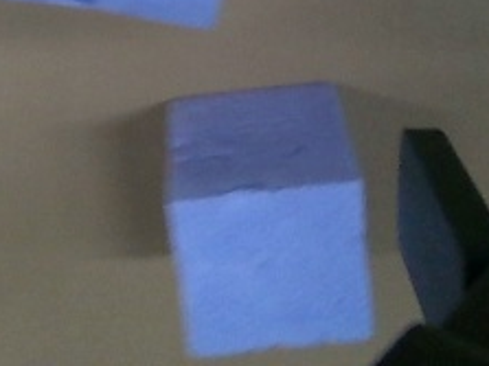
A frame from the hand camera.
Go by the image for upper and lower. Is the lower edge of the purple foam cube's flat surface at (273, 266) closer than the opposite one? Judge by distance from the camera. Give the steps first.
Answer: Normal (right, down, forward): x=0.07, y=0.58, z=-0.81
Result: No
